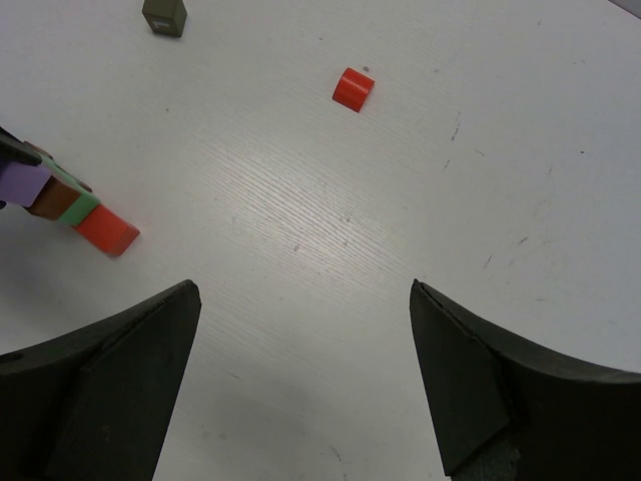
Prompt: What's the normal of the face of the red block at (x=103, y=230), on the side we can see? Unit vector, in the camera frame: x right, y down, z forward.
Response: (0.11, -0.09, -0.99)

